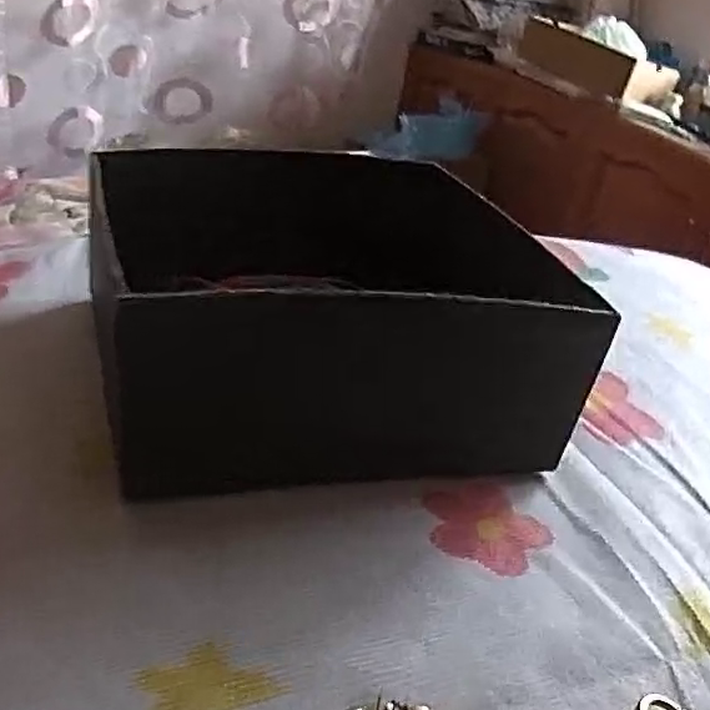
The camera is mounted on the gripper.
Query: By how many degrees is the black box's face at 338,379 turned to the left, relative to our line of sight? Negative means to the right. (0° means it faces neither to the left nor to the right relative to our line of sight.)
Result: -21
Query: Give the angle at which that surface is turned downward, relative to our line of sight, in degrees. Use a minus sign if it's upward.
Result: 35
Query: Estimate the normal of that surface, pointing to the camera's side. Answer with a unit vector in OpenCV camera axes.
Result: (0.31, 0.52, -0.79)
